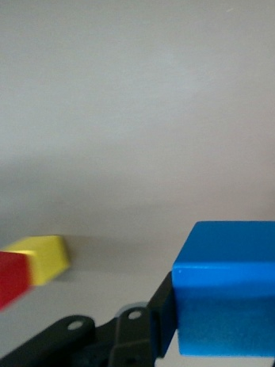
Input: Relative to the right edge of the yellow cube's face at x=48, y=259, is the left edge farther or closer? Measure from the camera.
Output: closer
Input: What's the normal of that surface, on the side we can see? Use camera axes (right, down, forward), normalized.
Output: x=0.86, y=-0.14, z=-0.49
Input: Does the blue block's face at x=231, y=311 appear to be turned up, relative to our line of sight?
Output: no
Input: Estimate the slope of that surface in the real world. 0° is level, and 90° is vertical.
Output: 3 degrees
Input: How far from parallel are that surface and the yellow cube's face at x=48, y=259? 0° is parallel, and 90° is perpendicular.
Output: 86 degrees
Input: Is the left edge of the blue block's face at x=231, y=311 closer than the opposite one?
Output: no
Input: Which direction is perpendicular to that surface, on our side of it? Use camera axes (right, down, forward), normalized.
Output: x=-0.40, y=0.20, z=-0.89
